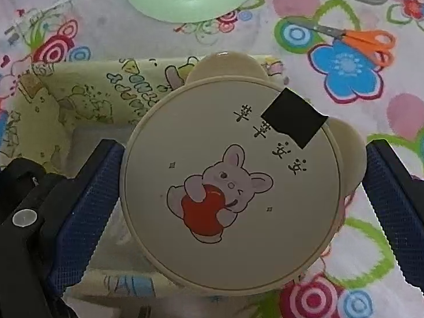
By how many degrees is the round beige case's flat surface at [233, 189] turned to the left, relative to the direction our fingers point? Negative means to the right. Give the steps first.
Normal (right, down, forward): [-0.10, -0.04, -0.99]
Fingers: [0.08, -0.53, 0.84]
Result: 1
